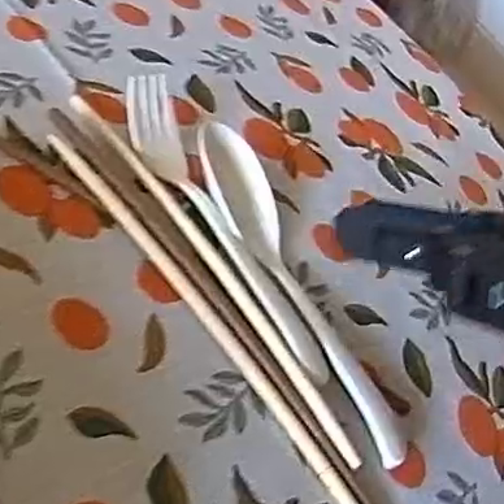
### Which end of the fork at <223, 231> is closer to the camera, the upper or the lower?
The lower end

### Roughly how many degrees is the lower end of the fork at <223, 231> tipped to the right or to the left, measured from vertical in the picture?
36 deg to the right

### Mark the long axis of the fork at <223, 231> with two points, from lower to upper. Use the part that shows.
<322, 381> and <113, 89>

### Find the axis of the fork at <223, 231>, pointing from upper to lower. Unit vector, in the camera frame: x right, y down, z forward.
[0.54, 0.72, -0.43]

